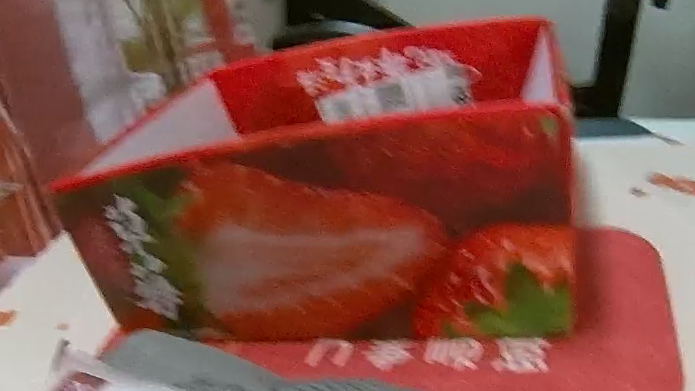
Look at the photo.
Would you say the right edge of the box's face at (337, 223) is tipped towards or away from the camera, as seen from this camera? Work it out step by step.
Normal (right, down, forward): [-0.28, 0.49, -0.83]
Result: towards the camera

